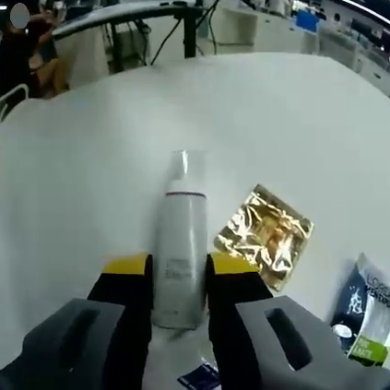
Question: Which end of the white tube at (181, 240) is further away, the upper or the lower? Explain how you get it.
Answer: Ends: upper (185, 151); lower (176, 328)
Axis, lower to upper (right, down, forward): [0.00, -0.76, 0.65]
Result: upper

